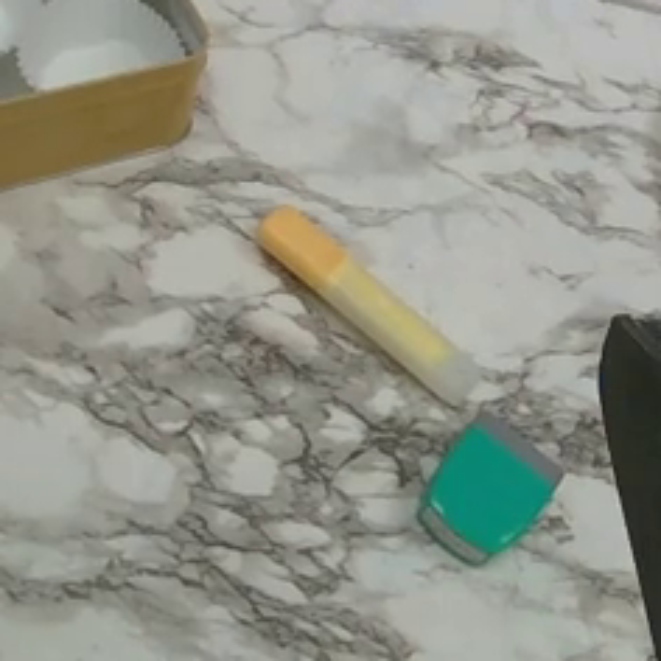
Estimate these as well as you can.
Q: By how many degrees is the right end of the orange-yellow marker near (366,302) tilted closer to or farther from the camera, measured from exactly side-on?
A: closer to the camera by 7 degrees
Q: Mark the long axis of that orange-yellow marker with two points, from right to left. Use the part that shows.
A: (468,392) and (266,214)
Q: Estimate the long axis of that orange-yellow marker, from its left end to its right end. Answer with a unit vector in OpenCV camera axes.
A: x=0.74, y=0.66, z=-0.13
